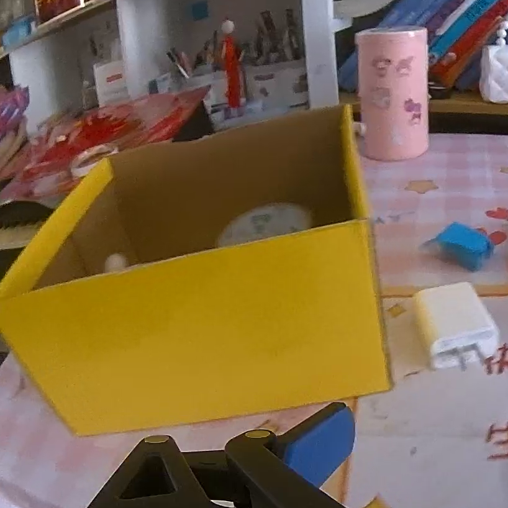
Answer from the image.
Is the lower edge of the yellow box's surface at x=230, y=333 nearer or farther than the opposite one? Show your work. Normal (right, down, forward): (-0.05, 0.55, -0.84)
Result: Farther.
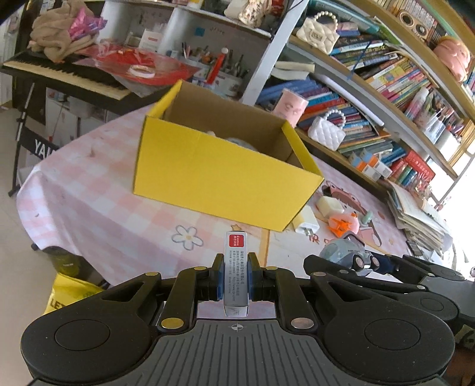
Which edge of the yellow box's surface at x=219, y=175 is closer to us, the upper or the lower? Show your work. Normal (right, down, forward): (0.09, 0.66, -0.74)
Result: The upper edge.
